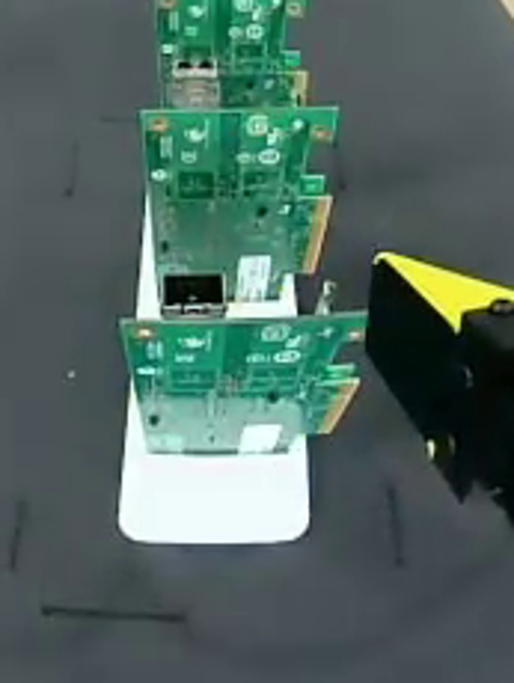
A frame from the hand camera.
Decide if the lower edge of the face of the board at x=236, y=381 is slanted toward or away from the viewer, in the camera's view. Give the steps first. Normal (right, down, forward): (0.06, 0.89, -0.46)
Result: away from the viewer
